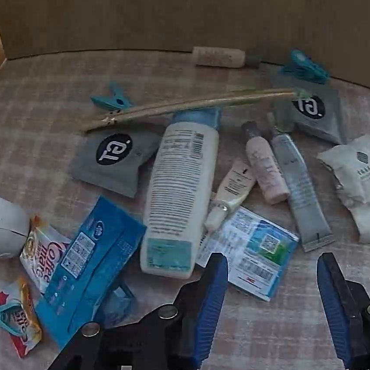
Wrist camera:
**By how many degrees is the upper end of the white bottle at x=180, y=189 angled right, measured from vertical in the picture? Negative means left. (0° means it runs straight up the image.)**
11

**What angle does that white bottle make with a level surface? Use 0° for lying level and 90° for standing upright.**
0 deg

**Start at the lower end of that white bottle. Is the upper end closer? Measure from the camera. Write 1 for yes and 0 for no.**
0

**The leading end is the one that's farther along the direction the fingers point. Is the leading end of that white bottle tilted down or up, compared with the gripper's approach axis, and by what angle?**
53 deg up

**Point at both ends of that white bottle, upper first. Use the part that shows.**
x=200, y=104 and x=166, y=276

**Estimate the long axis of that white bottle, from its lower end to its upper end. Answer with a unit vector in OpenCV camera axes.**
(0.18, -0.92, 0.34)

